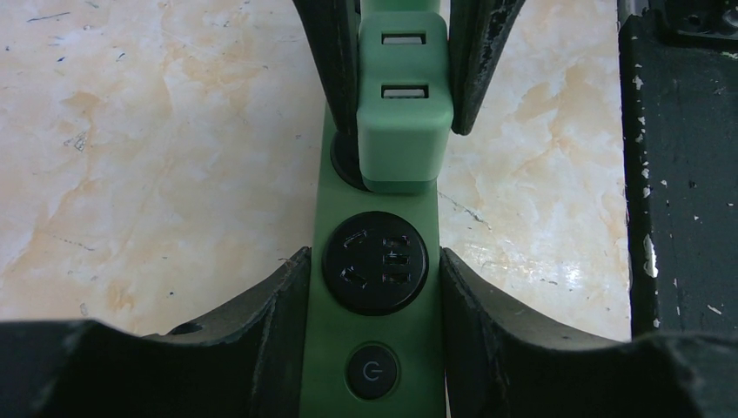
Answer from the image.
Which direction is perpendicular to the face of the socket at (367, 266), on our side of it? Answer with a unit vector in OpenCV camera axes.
(-0.04, -0.40, -0.92)
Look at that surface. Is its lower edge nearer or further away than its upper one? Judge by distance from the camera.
nearer
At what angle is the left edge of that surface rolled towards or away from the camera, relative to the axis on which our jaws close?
away by 1 deg
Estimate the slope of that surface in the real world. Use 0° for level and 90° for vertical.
0 deg
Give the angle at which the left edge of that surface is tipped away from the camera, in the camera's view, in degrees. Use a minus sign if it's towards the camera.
2
